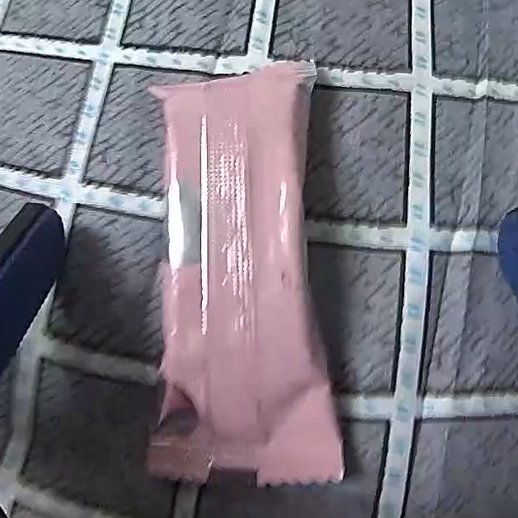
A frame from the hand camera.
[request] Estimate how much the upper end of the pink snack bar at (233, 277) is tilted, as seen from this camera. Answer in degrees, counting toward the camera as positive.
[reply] -3
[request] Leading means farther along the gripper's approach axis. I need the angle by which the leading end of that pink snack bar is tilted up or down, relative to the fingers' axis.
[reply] up by 48°
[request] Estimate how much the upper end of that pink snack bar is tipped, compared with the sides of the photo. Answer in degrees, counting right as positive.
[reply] -4
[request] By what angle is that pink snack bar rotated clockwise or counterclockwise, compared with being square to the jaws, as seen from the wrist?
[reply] counterclockwise by 6°
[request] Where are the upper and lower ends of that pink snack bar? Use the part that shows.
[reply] (222, 62) and (250, 487)
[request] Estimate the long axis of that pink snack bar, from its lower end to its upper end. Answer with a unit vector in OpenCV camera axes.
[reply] x=-0.07, y=-0.99, z=0.08
